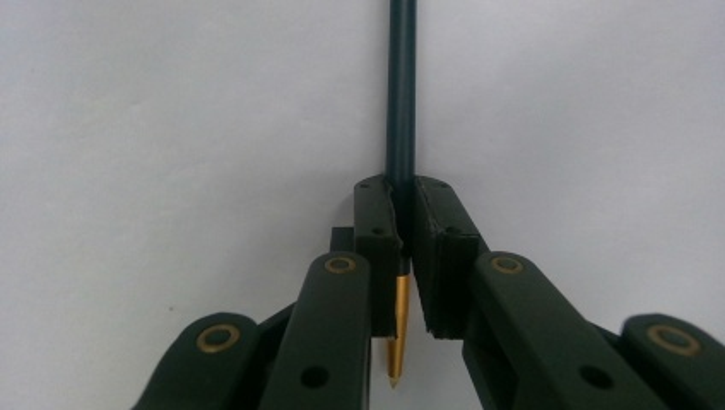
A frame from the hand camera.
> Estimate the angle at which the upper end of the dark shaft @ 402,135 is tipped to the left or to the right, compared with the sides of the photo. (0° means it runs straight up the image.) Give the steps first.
Ends: upper 401,0; lower 403,255
Result: 0 degrees
